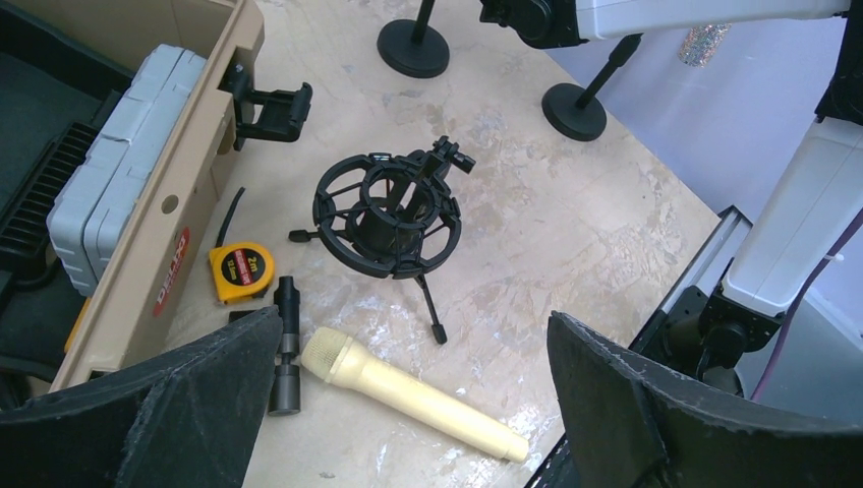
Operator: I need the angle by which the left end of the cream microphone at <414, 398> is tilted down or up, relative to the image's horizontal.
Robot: Up by 28 degrees.
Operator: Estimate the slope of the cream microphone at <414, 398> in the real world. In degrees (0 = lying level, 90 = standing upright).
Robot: 7 degrees.
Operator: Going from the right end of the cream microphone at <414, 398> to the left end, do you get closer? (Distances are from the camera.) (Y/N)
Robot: Y
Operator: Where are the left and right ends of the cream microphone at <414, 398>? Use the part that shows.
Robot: <308, 342> and <526, 456>
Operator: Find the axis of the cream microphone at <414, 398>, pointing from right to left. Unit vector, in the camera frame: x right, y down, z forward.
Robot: (-0.85, -0.51, -0.15)
